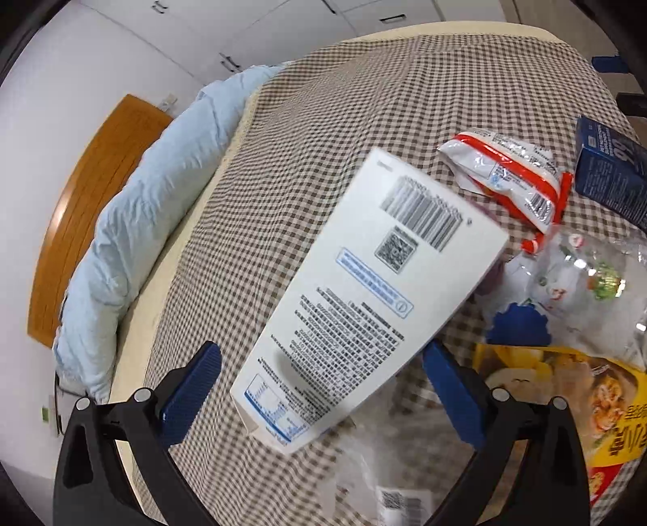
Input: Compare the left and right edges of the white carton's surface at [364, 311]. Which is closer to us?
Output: right
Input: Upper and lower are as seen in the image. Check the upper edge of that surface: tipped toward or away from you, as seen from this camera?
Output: toward
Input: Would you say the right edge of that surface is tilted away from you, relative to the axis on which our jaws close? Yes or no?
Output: no
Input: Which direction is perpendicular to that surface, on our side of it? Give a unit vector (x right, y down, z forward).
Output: (-0.51, 0.07, -0.86)
